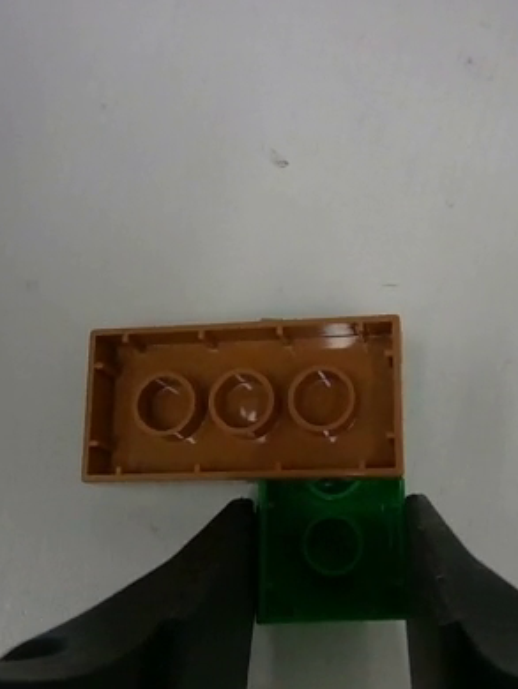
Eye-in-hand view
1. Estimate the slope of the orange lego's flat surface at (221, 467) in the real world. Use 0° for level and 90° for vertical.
9°
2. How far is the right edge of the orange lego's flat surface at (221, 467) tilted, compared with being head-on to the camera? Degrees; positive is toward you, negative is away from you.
6
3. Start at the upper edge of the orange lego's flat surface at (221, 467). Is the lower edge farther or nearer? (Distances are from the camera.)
nearer
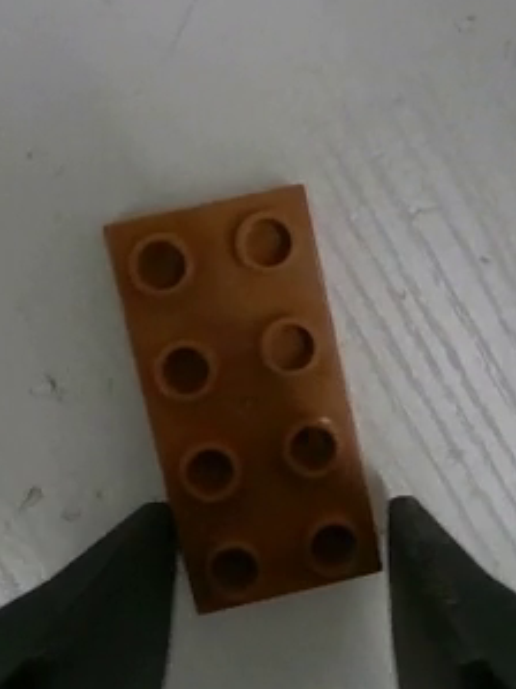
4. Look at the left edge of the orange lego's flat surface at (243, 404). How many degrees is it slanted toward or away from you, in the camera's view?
toward by 2°
